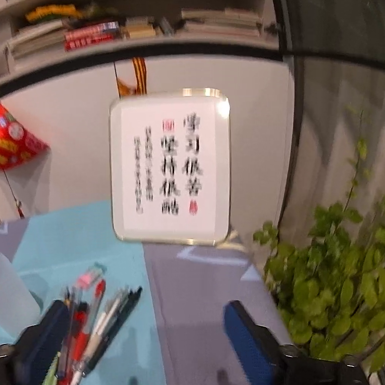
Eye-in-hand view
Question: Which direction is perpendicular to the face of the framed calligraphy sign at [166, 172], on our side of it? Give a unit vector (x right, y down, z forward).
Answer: [-0.07, 0.06, -1.00]

